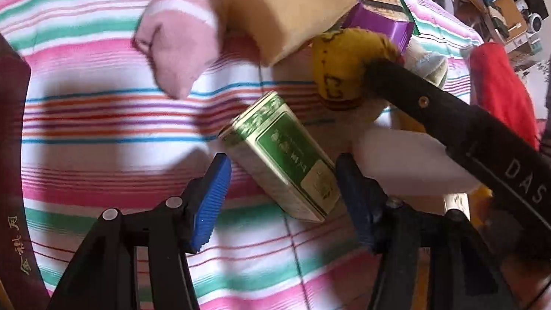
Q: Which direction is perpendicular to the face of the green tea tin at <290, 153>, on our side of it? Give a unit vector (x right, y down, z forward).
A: x=0.45, y=-0.05, z=-0.89
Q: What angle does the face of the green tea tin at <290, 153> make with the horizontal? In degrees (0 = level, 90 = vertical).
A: 8 deg
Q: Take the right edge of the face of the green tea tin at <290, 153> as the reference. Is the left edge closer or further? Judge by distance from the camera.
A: closer
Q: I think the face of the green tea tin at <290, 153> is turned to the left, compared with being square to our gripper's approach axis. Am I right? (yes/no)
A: no
